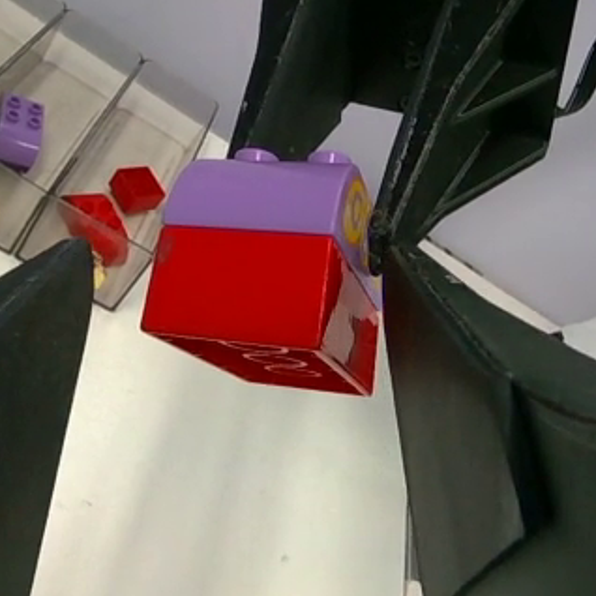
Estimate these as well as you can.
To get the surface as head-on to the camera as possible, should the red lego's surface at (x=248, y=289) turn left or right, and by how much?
turn it right by 17 deg
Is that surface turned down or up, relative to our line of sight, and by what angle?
up by 11 deg
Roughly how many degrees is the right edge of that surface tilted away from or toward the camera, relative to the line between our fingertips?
toward the camera by 16 deg
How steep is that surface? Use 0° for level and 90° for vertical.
56 deg
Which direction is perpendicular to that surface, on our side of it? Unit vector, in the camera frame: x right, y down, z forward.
x=-0.22, y=-0.17, z=-0.96
